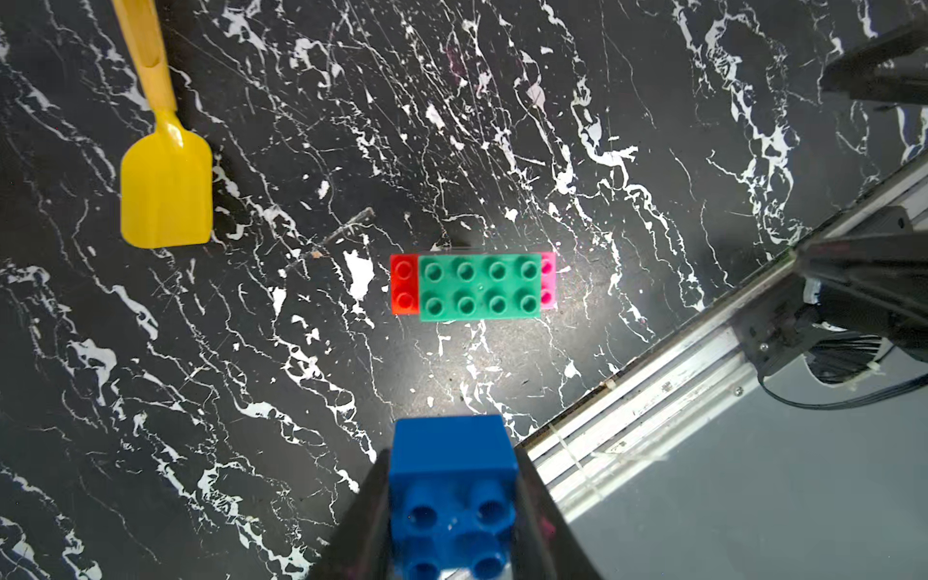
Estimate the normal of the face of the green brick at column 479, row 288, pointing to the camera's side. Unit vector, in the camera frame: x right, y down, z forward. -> [0.11, 0.09, -0.99]
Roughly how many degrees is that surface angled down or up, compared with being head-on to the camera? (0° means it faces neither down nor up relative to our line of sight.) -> Down by 5 deg
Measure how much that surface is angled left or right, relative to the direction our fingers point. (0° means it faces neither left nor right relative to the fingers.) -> Right by 5 deg
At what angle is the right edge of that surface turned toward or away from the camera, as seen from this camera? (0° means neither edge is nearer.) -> Away from the camera by 9 deg
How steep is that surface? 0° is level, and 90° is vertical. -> 3 deg
